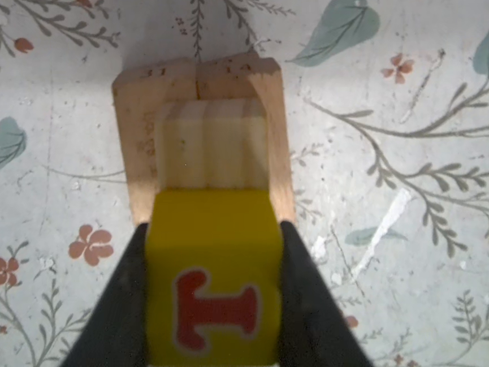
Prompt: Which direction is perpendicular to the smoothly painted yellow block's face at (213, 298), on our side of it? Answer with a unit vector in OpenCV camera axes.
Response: [0.07, 0.42, -0.90]

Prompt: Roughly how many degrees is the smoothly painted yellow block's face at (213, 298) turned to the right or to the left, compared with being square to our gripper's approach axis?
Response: to the left by 1°

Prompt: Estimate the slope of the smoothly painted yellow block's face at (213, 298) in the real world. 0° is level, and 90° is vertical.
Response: 5°

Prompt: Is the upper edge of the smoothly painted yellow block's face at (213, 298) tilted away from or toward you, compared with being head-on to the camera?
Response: toward me

